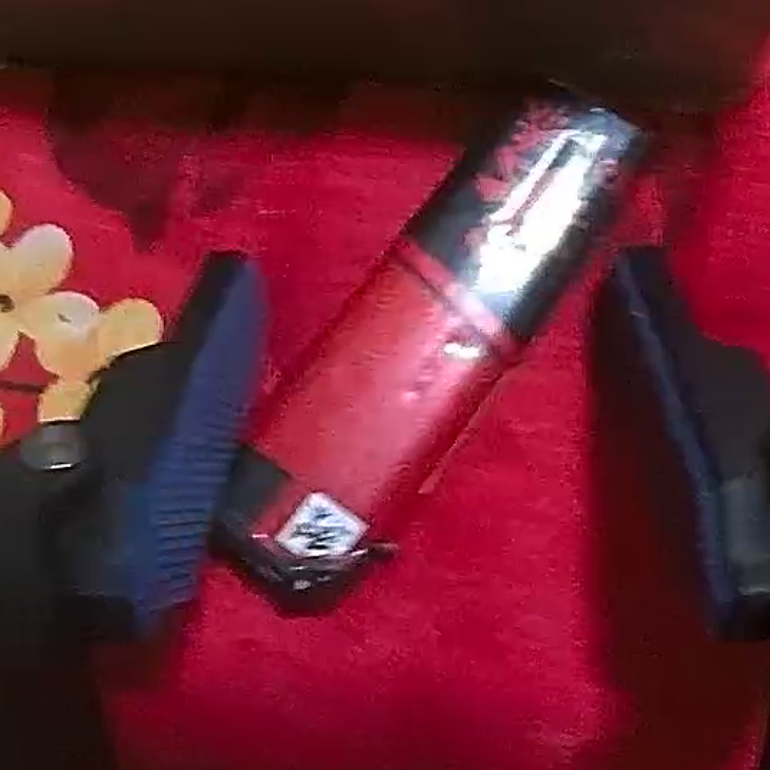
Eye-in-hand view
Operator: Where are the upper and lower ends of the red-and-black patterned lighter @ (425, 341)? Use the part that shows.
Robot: (586, 94) and (256, 579)
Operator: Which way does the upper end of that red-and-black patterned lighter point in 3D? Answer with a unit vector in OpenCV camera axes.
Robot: [0.56, -0.82, 0.10]
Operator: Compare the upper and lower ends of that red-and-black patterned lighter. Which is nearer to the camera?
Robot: lower
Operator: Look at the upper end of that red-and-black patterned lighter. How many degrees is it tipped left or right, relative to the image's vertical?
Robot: 34 deg right
